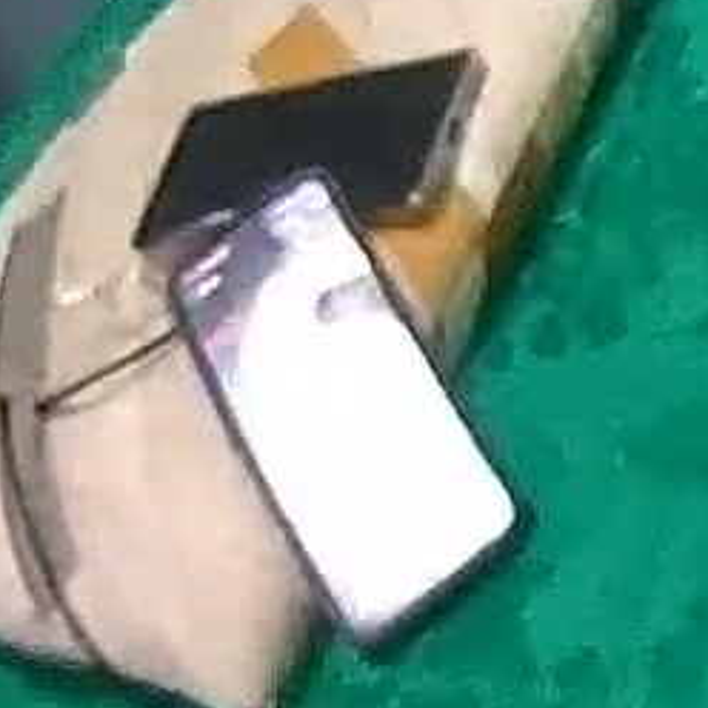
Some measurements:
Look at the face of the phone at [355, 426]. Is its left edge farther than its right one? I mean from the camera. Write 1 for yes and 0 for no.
1
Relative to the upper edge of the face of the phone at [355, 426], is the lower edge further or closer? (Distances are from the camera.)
closer
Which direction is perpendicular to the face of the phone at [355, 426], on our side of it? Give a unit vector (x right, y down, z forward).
(-0.45, -0.33, -0.83)
